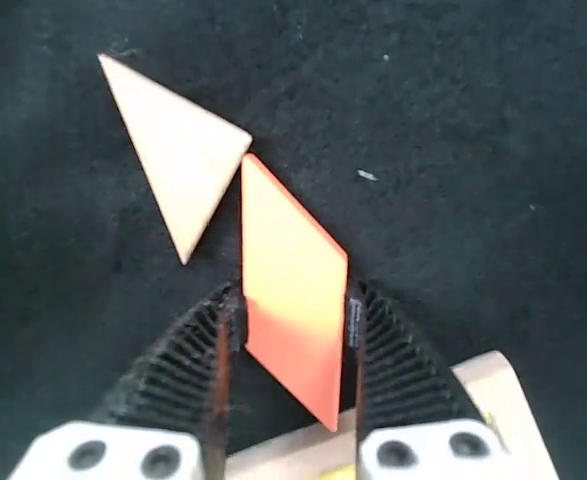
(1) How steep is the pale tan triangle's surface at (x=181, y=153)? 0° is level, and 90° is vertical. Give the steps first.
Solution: Normal (right, down, forward): x=-0.10, y=0.29, z=-0.95
Up: x=-0.04, y=0.29, z=-0.96
Result: 3 degrees.
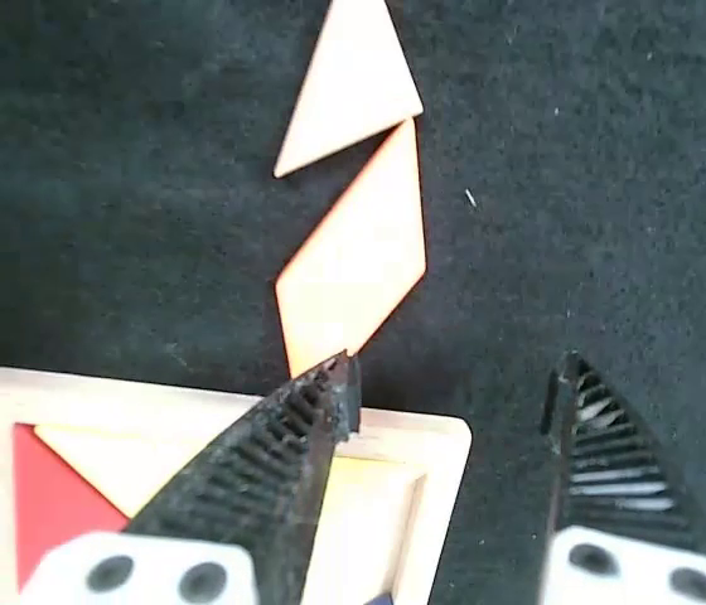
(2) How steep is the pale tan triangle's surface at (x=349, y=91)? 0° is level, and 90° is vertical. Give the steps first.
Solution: Normal (right, down, forward): x=0.04, y=0.36, z=-0.93
Up: x=0.04, y=0.35, z=-0.93
Result: 0 degrees.
